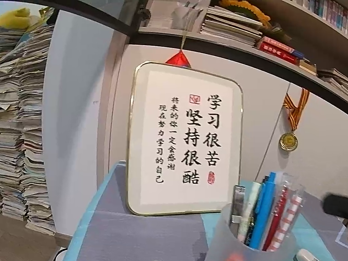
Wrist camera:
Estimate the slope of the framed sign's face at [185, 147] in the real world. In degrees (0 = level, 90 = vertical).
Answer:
64 degrees
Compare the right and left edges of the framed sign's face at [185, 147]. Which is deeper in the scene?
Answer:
Right
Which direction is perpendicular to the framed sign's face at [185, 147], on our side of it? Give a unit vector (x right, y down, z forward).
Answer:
[0.32, -0.17, -0.93]
